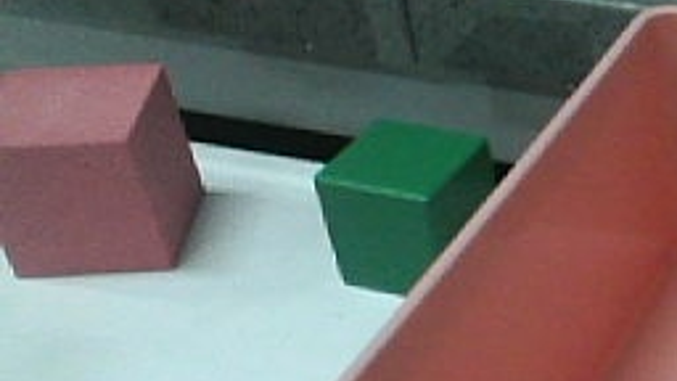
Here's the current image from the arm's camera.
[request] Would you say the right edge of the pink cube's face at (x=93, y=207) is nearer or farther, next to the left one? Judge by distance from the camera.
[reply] Nearer
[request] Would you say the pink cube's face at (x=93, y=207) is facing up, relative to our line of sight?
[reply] No
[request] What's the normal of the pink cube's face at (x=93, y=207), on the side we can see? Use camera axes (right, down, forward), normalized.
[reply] (-0.14, 0.54, -0.83)
